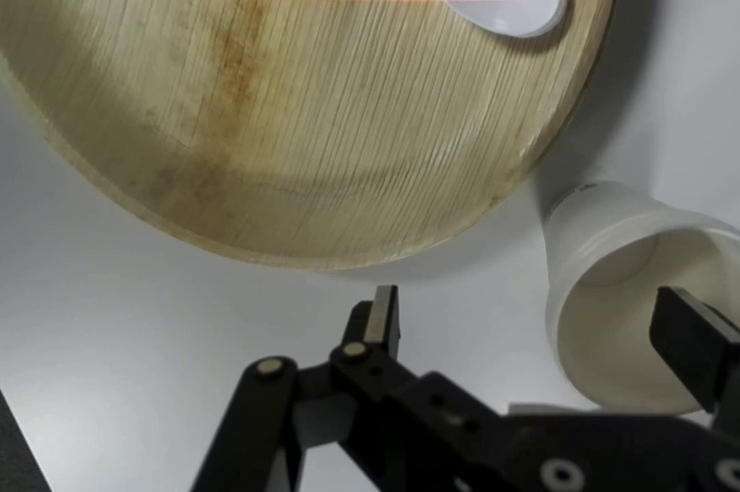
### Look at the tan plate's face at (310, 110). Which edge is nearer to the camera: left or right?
the right edge

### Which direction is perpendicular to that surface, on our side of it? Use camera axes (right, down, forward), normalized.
x=-0.17, y=0.39, z=-0.90

